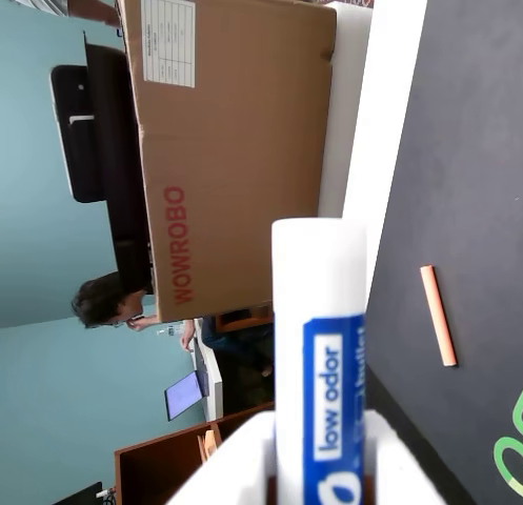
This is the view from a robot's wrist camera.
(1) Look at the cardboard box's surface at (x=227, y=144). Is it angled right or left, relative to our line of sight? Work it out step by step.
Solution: Normal (right, down, forward): [0.28, 0.44, -0.85]
Result: right
